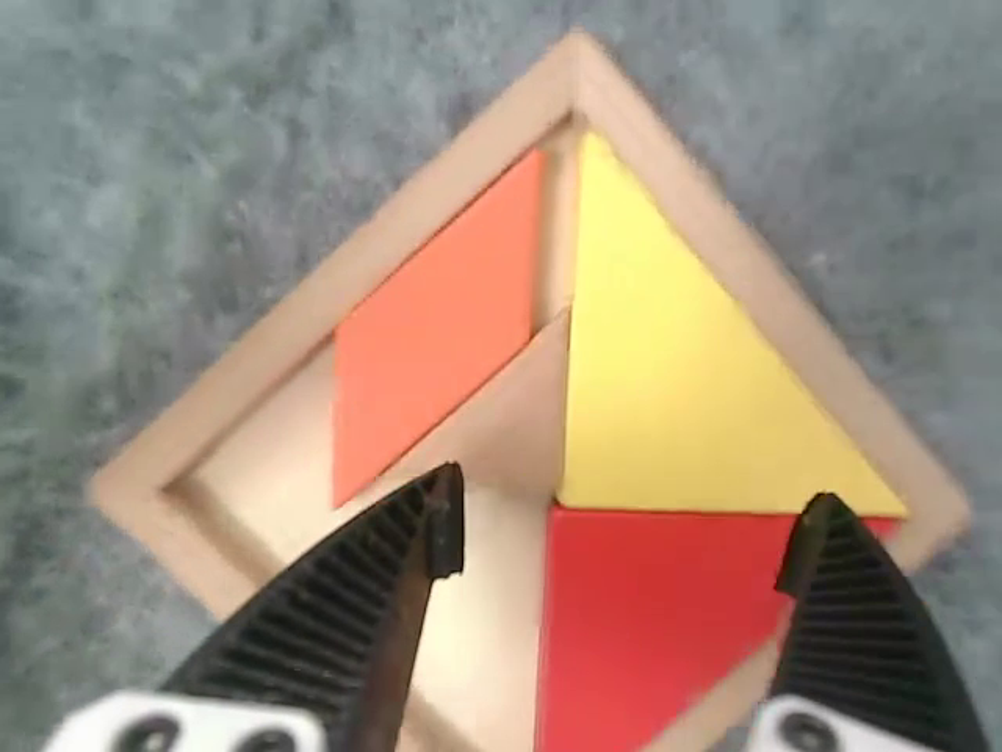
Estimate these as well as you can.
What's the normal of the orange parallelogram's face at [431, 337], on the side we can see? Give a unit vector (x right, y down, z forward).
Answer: (0.00, 0.11, -0.99)
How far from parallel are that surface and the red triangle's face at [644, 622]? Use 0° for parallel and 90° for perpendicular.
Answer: 3 deg.
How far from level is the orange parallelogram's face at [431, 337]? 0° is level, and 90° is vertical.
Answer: 3 deg.
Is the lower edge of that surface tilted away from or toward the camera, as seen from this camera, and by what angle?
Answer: 3 deg away.
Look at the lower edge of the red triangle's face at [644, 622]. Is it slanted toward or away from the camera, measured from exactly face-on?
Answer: Away.
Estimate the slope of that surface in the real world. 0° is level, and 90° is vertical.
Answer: 2 deg.
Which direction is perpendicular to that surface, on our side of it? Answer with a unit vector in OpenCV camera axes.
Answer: (0.04, 0.14, -0.99)
